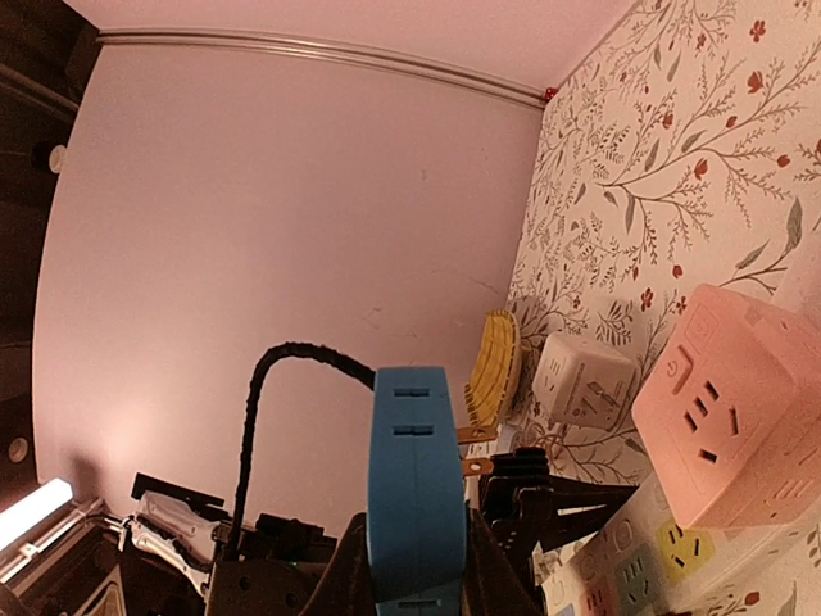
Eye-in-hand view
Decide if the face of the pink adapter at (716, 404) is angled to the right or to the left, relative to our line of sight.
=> To the left
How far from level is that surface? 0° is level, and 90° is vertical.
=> 2 deg
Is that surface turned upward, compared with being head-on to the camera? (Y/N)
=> Y
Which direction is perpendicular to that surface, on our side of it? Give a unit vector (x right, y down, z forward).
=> [-0.97, -0.24, -0.07]
